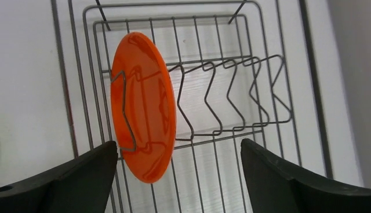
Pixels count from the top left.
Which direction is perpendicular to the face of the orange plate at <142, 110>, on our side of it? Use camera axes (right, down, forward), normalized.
[-0.81, 0.11, -0.57]
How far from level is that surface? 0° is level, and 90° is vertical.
69 deg.
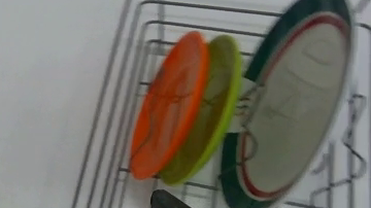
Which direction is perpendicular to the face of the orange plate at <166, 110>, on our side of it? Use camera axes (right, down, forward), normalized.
[-0.89, -0.32, -0.34]
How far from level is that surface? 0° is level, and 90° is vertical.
69 deg.
